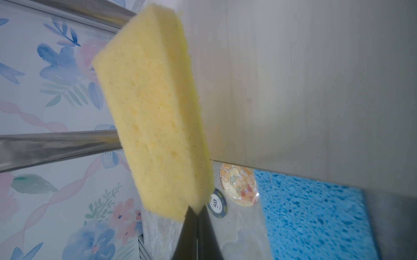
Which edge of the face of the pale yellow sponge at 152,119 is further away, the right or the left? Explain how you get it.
Normal (right, down, forward): [-0.47, 0.29, -0.83]
Result: Left

